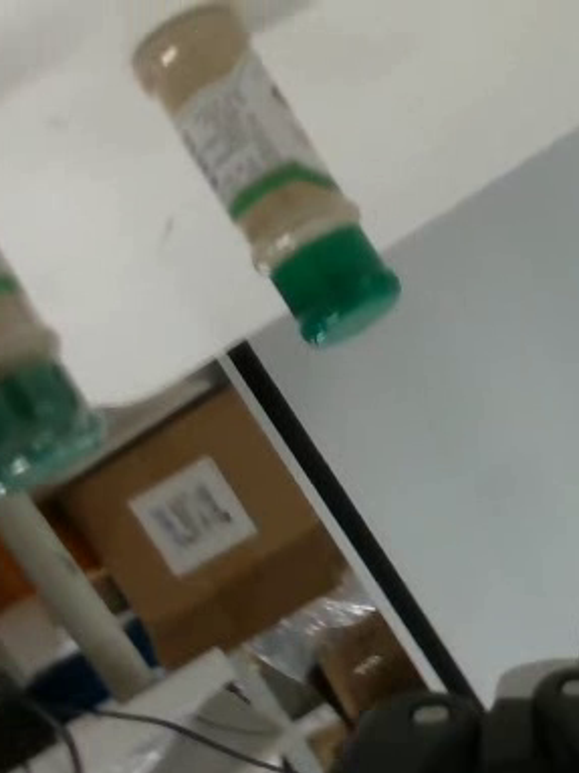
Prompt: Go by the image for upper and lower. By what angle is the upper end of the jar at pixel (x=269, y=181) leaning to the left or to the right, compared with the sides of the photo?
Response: 32° left

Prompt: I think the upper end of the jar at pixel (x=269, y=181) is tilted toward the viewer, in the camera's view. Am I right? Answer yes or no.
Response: No

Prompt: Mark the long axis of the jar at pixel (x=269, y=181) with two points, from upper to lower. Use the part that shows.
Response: (x=167, y=19) and (x=362, y=329)

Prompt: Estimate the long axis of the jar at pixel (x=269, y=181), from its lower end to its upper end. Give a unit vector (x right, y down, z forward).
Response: (-0.51, -0.84, 0.16)

